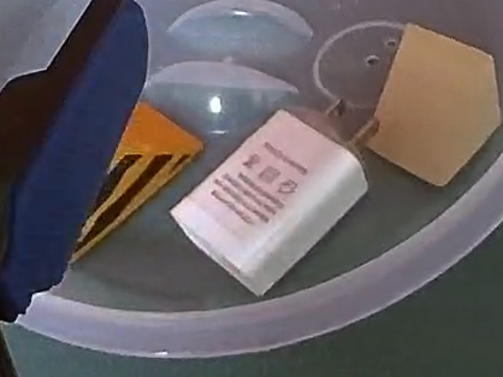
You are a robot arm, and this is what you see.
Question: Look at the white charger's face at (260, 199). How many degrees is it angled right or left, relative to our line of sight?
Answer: Left by 13 degrees.

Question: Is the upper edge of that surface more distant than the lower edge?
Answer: Yes.

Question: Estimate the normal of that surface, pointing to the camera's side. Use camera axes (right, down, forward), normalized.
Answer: (-0.22, -0.37, -0.90)

